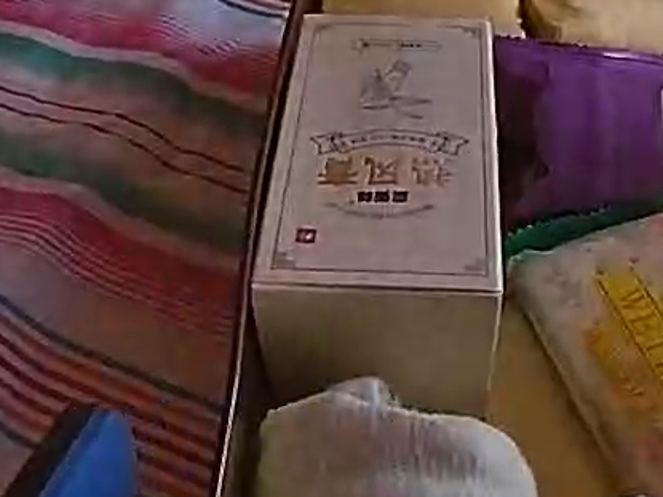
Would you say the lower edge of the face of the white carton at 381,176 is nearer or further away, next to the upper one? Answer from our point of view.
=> nearer
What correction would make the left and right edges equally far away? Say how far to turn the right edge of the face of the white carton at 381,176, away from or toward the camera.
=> turn it 2° away from the camera
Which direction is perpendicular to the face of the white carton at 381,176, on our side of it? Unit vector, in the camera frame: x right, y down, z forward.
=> [-0.06, -0.66, -0.75]
